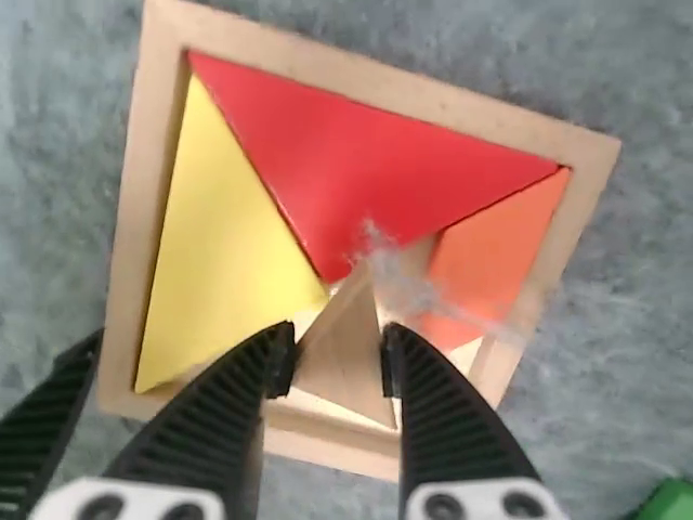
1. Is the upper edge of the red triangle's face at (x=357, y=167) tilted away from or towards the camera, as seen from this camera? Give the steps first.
Normal (right, down, forward): (-0.06, 0.35, -0.94)
Result: Towards.
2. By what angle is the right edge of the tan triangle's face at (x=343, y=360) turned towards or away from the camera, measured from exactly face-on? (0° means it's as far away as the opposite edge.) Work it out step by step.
Normal (right, down, forward): (-0.02, 0.26, -0.97)
Result: 1 deg towards.
